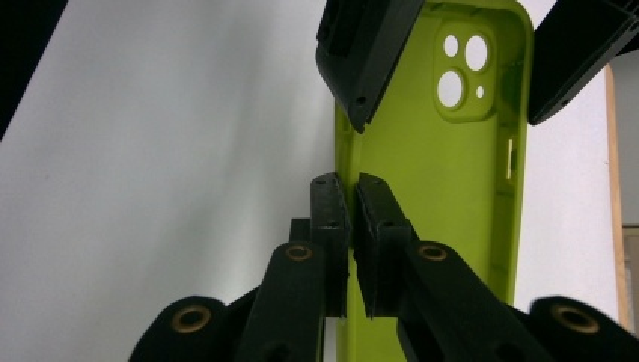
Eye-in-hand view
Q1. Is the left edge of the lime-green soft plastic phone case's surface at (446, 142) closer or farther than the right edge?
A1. closer

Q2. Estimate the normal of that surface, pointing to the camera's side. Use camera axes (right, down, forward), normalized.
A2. (0.18, 0.21, -0.96)

